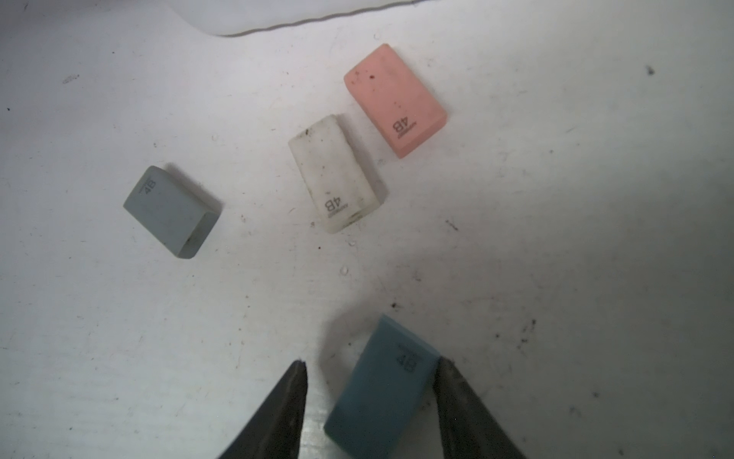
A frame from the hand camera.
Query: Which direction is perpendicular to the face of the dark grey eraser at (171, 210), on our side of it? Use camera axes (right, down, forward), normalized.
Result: x=-0.19, y=-0.16, z=-0.97
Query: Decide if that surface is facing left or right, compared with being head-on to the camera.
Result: Left.
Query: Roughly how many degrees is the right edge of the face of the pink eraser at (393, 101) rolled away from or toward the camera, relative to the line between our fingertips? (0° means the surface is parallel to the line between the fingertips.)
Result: Toward the camera by 12 degrees.
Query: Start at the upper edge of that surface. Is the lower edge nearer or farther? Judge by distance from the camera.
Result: Nearer.
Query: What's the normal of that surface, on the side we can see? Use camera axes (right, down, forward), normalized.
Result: x=-0.21, y=-0.15, z=-0.97
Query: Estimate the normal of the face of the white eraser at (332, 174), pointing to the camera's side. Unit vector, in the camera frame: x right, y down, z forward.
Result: x=-0.19, y=-0.17, z=-0.97
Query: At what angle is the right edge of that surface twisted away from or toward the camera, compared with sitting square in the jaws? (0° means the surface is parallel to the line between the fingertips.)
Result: Toward the camera by 11 degrees.
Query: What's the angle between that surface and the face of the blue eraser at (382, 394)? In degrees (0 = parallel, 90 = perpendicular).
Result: 0 degrees.
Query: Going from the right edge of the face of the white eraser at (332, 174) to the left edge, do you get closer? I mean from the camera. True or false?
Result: False.
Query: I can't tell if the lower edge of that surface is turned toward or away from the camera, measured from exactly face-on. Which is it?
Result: Toward the camera.
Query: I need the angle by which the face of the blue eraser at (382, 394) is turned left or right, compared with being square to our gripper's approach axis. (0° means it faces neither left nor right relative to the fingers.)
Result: Left by 14 degrees.
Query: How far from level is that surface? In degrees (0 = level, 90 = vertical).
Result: 1 degree.
